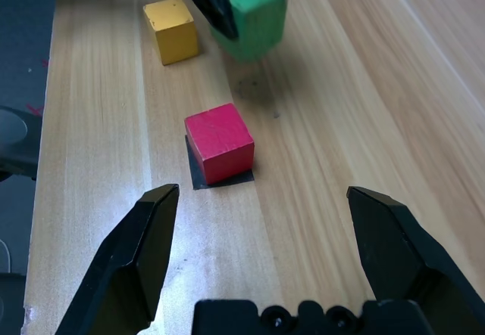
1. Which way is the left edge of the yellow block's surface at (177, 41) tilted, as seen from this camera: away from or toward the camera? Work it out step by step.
Normal (right, down, forward): x=0.46, y=0.66, z=-0.59
Result: Toward the camera.
